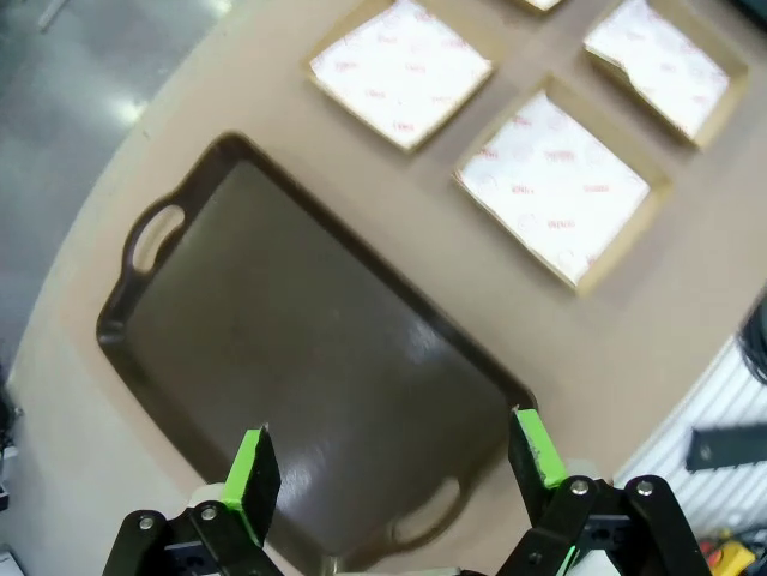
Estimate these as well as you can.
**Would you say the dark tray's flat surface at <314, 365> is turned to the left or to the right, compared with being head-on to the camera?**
To the left

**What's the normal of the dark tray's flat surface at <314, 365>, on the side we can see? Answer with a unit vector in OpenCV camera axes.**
x=-0.20, y=0.00, z=-0.98

